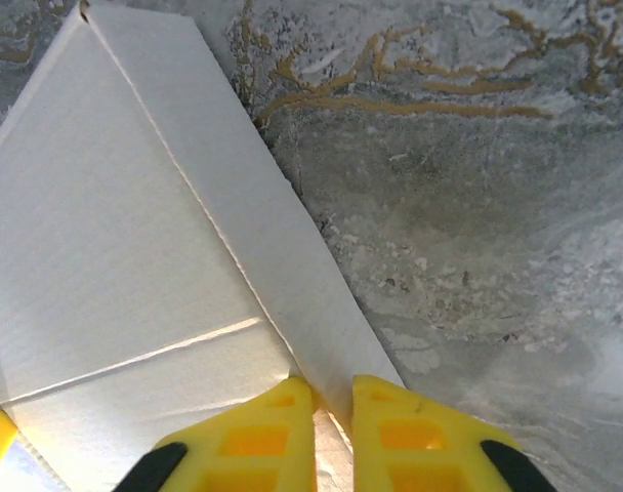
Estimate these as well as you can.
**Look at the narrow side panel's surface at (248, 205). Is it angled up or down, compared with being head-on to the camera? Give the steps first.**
Normal (right, down, forward): [0.65, -0.24, -0.72]
Result: up

